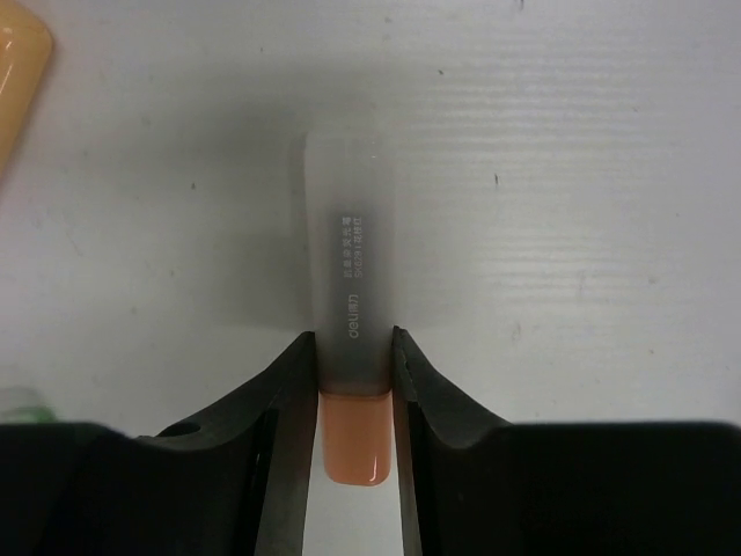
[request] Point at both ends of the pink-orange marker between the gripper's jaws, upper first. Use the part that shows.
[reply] (354, 129) and (354, 485)
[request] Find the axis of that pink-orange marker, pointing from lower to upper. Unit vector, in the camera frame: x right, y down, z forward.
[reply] (0.01, -0.96, -0.28)
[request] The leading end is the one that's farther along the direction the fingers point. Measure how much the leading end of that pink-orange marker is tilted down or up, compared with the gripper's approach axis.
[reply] Up by 57 degrees.
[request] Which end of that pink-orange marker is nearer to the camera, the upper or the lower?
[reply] Upper.
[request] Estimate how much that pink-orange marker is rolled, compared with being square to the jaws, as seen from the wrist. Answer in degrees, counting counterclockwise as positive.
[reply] -2
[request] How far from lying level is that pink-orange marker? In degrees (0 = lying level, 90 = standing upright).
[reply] 11 degrees.
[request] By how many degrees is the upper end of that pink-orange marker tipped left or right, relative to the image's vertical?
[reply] 0 degrees.
